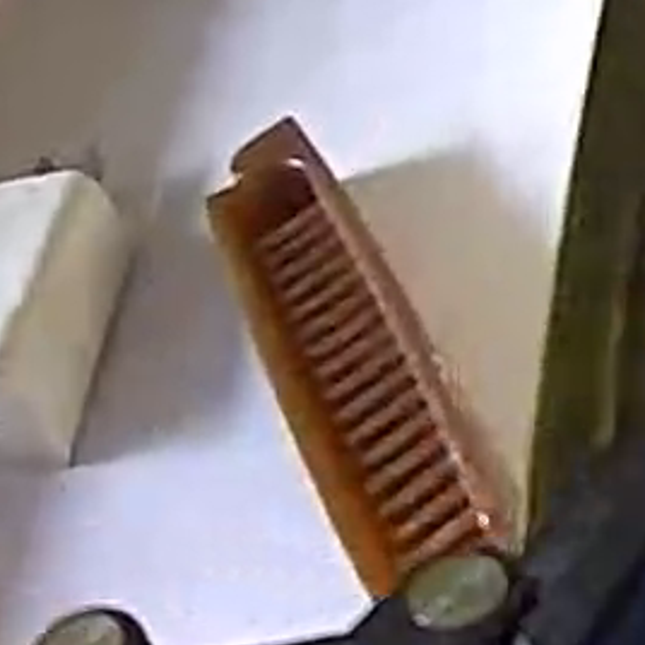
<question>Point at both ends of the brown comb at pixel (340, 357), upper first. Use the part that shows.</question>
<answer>(249, 134) and (448, 572)</answer>
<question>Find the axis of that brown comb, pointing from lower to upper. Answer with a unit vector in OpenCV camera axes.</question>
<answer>[-0.25, -0.57, 0.78]</answer>
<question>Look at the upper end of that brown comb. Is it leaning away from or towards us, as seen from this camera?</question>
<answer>away</answer>
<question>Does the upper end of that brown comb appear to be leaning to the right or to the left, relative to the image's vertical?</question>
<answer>left</answer>
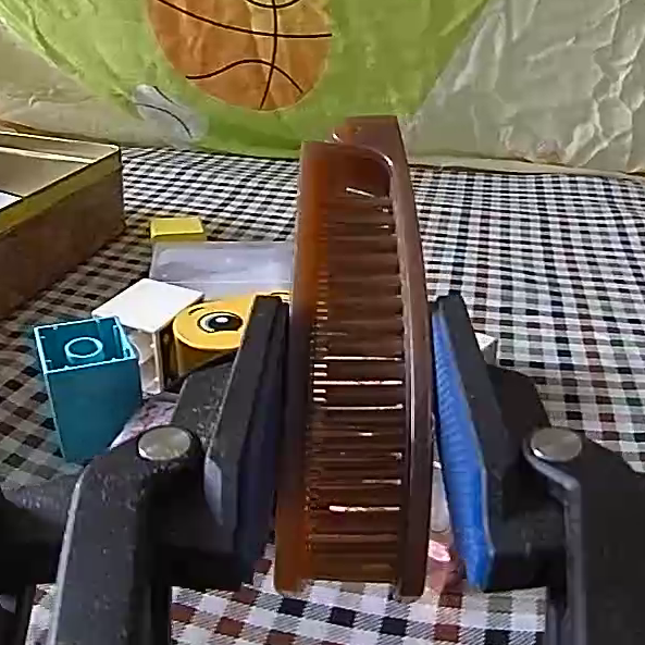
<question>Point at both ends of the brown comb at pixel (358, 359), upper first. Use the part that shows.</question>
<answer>(354, 118) and (361, 596)</answer>
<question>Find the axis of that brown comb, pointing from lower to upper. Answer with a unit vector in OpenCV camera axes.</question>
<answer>[0.01, -0.91, 0.41]</answer>
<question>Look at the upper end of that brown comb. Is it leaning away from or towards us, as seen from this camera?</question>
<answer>away</answer>
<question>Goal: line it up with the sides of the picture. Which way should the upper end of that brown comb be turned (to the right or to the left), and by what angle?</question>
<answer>turn it right by 1 degree</answer>
